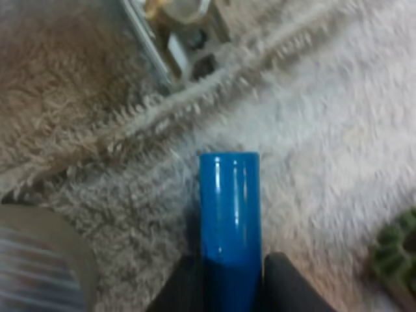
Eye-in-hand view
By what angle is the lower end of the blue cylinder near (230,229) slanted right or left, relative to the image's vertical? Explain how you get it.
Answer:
Ends: lower (233,311); upper (228,152)
Result: 2° right
